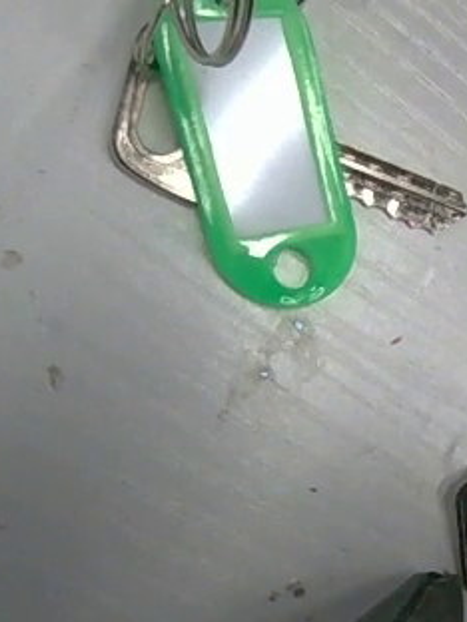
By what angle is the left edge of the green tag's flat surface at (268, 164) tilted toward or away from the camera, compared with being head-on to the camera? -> 6° toward.
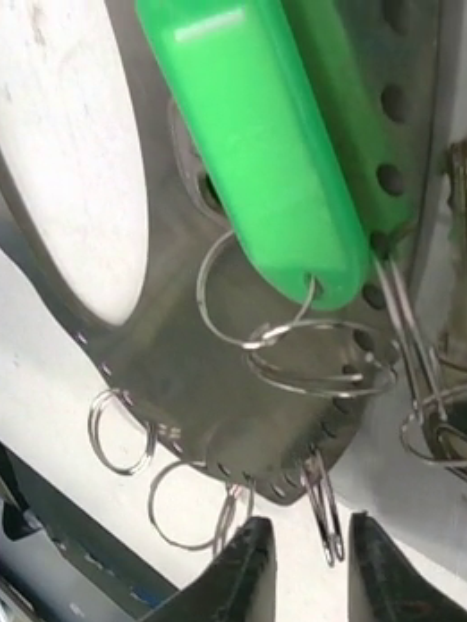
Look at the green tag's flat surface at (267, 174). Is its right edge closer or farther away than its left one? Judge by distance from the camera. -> Closer.
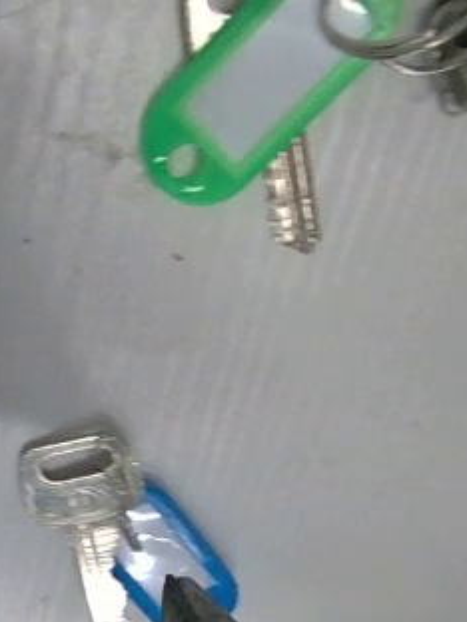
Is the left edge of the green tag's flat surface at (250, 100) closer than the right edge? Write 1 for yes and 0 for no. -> 1
